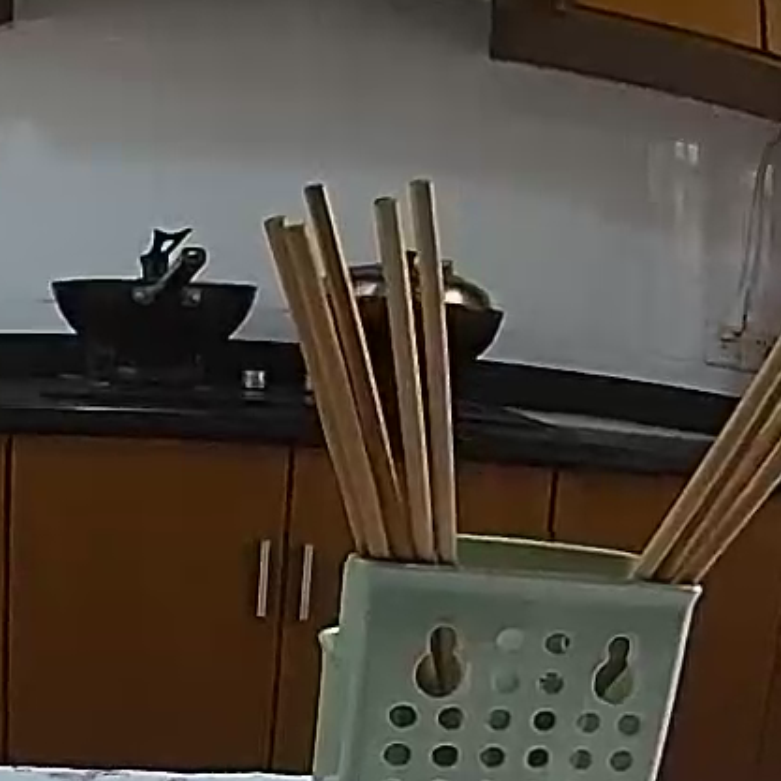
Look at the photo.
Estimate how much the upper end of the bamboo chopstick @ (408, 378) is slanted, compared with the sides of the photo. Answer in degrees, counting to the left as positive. 6
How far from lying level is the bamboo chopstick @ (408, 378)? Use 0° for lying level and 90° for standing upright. 62 degrees
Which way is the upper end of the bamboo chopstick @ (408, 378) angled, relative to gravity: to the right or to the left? Left
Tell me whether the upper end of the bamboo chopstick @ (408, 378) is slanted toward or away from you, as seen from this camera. Toward
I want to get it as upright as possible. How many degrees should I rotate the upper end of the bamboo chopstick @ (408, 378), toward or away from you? Turn it 26 degrees away from me
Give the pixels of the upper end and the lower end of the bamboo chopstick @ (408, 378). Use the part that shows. (386, 196) and (424, 561)
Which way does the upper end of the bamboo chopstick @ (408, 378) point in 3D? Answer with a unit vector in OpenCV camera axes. x=-0.08, y=-0.89, z=-0.44
